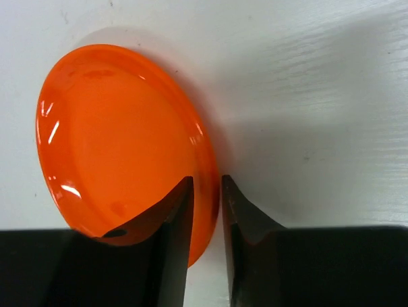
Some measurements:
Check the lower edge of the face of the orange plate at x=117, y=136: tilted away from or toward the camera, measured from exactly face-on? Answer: away
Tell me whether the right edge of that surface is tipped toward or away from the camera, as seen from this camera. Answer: toward
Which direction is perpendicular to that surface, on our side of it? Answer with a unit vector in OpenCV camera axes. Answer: [-0.47, 0.31, -0.83]
